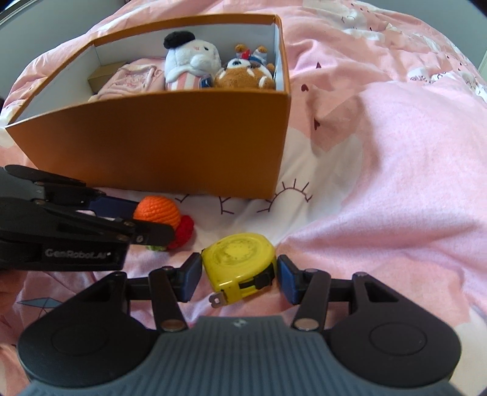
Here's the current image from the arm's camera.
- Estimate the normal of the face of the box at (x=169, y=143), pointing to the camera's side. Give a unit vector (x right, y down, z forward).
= (-0.10, 0.85, -0.51)
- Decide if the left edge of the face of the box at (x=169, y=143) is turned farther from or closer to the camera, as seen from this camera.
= Farther.
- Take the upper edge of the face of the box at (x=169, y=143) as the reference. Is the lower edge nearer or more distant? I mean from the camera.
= More distant.
